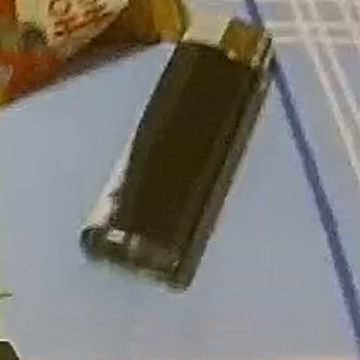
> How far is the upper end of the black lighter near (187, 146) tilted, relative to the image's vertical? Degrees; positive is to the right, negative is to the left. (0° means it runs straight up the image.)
25
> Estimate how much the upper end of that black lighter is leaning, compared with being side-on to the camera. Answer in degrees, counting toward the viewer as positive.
-46
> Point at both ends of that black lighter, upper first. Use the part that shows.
(245, 18) and (126, 273)
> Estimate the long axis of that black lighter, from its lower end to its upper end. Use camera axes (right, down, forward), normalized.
[0.31, -0.66, 0.69]
